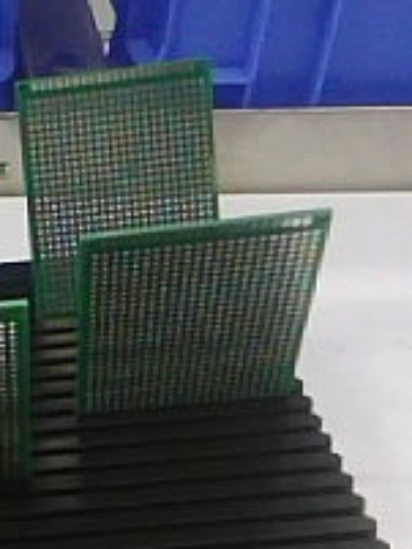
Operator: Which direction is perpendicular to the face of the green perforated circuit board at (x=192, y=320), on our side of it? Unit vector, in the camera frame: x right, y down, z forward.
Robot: (0.27, 0.73, -0.63)
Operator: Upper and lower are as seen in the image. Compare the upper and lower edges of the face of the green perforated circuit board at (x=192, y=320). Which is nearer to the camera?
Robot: the upper edge
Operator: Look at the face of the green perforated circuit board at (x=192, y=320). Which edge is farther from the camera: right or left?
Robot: the right edge
